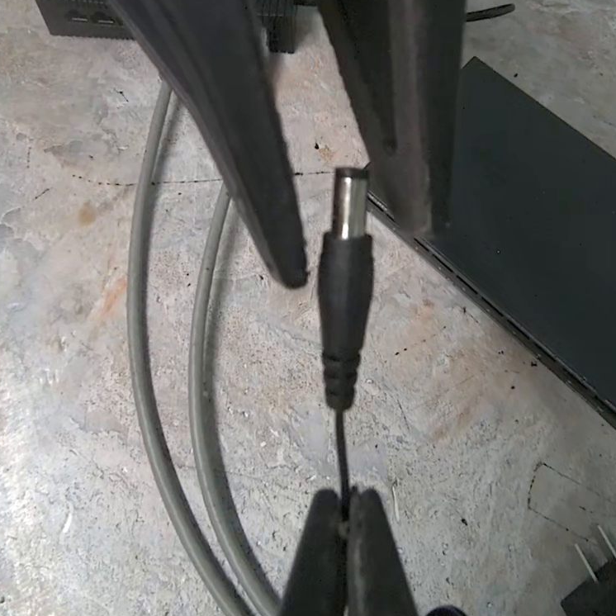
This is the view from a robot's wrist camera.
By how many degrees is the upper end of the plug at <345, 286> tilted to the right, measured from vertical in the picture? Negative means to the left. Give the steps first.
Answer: Ends: upper <353, 167>; lower <336, 411>
Result: 4
